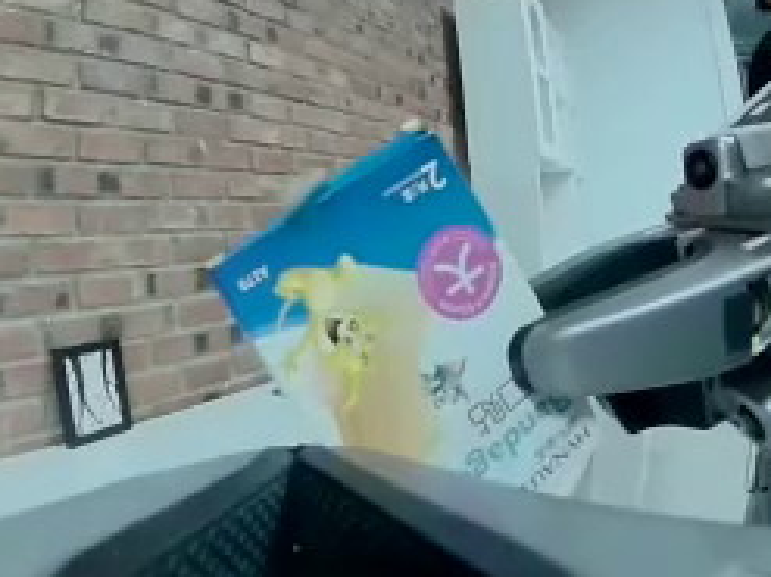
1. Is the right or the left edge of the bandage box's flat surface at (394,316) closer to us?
Left.
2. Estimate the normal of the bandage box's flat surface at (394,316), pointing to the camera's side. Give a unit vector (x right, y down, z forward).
[0.33, -0.02, -0.94]
